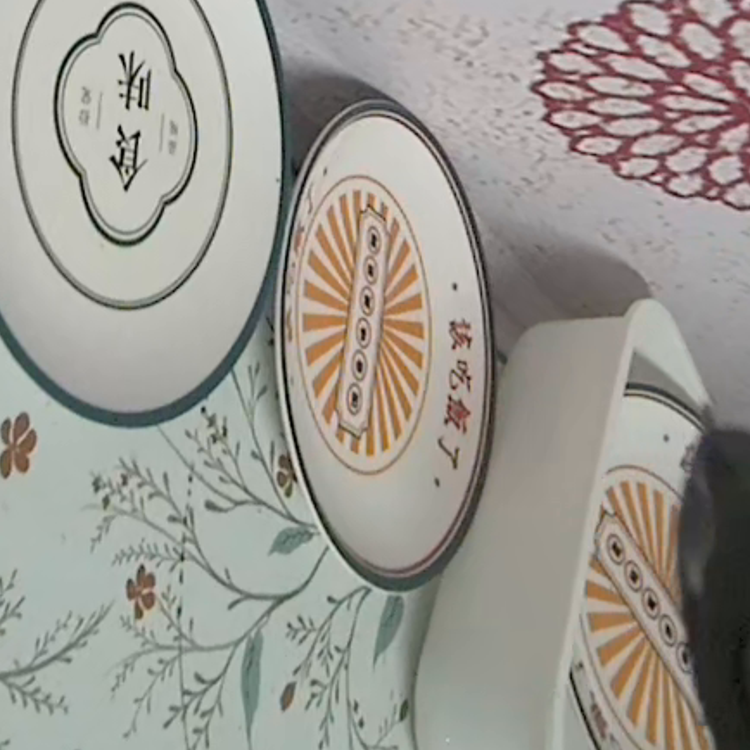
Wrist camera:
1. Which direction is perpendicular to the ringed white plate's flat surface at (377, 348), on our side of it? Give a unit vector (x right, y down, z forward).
x=0.85, y=0.03, z=-0.53
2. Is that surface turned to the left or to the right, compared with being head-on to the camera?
right
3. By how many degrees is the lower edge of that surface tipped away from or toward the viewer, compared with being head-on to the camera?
away by 2 degrees
